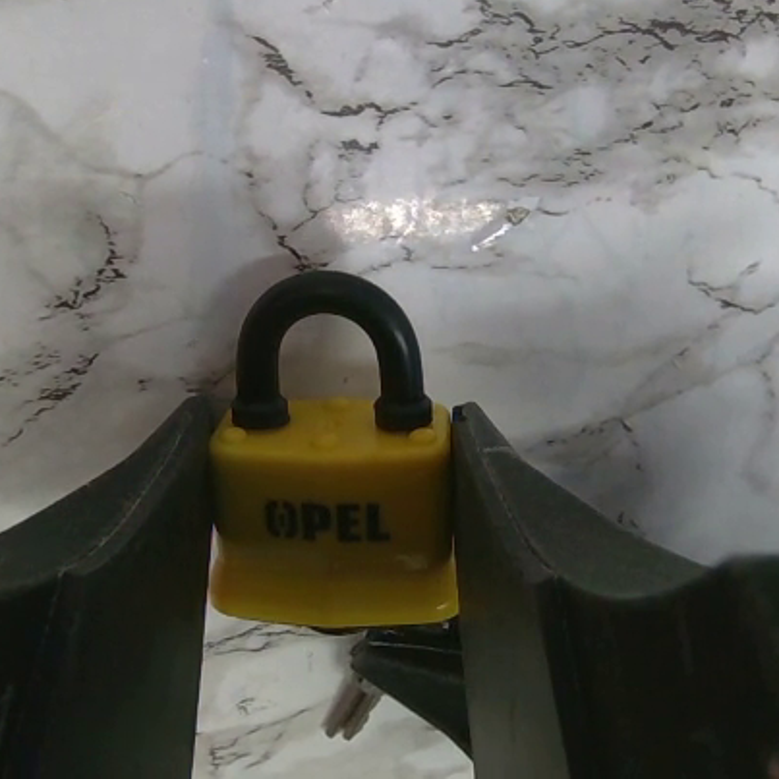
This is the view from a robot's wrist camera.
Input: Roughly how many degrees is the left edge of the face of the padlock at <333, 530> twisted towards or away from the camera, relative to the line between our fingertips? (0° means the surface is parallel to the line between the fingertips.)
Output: 2° away from the camera.
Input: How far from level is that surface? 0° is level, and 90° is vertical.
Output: 21°.
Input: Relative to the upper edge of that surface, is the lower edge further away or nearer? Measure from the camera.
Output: Further away.
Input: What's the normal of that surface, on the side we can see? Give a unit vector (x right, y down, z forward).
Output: (-0.01, 0.37, -0.93)
